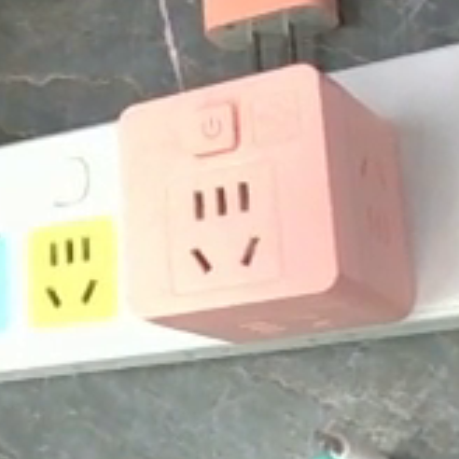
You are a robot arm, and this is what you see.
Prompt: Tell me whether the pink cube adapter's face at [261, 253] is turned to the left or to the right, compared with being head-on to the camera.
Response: To the left.

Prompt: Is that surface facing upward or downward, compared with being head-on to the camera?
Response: Upward.

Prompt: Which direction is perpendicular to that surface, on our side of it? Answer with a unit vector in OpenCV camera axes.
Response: (-0.44, -0.16, -0.89)

